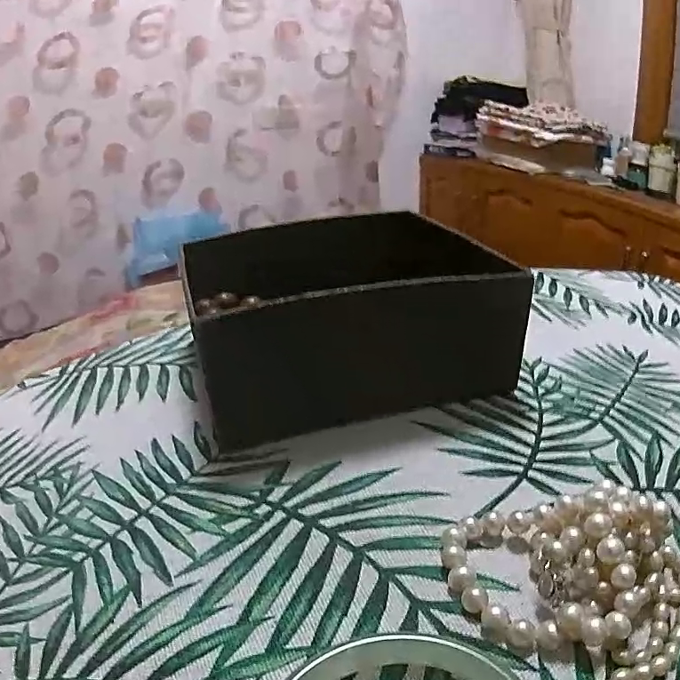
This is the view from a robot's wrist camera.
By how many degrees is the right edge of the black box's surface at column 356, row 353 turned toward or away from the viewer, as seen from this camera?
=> Away by 21 degrees.
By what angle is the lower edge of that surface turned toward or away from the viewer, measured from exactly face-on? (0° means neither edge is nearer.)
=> Away by 27 degrees.
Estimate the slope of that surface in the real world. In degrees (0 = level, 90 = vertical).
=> 88 degrees.
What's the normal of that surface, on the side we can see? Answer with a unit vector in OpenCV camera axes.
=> [0.29, 0.41, -0.86]
